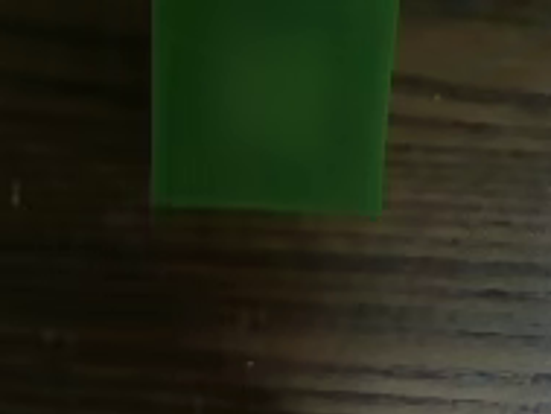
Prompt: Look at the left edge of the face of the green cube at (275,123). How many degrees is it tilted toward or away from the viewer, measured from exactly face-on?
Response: Toward by 2°.

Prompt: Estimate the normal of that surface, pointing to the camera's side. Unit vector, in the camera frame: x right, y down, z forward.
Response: (0.04, 0.10, -0.99)

